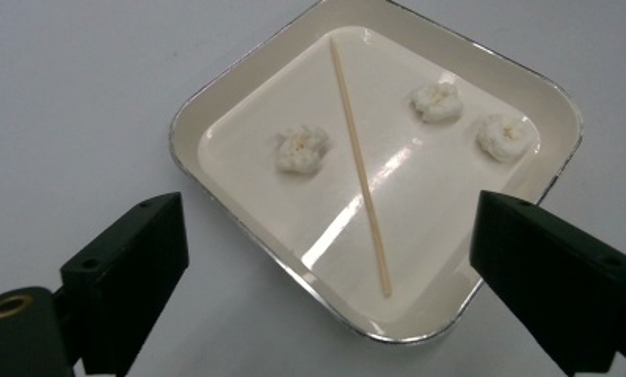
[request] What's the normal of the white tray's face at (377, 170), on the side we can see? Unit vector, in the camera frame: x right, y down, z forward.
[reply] [-0.01, -0.45, -0.90]
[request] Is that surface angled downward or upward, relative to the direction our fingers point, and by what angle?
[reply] 44 degrees up.
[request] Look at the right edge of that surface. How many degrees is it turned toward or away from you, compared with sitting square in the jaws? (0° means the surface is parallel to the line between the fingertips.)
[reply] 3 degrees toward.
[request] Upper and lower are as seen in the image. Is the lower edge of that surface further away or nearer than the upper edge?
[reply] Nearer.
